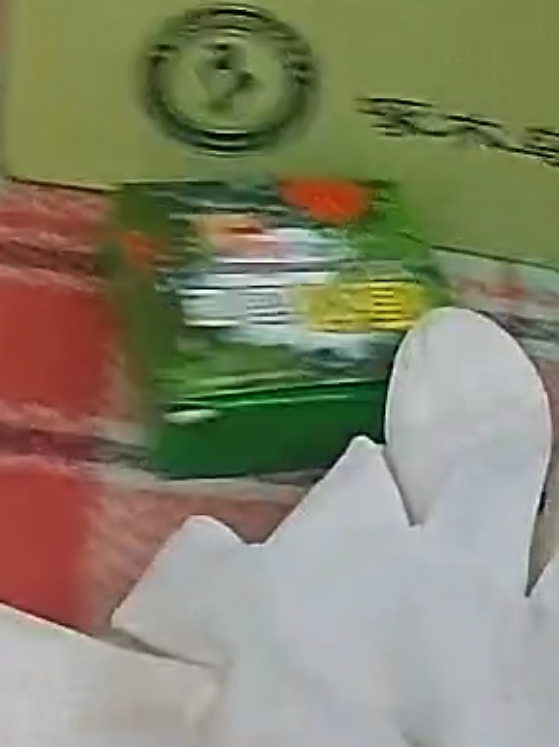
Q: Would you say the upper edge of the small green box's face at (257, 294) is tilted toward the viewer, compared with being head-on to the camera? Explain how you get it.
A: Normal (right, down, forward): (0.16, -0.72, -0.68)
Result: no
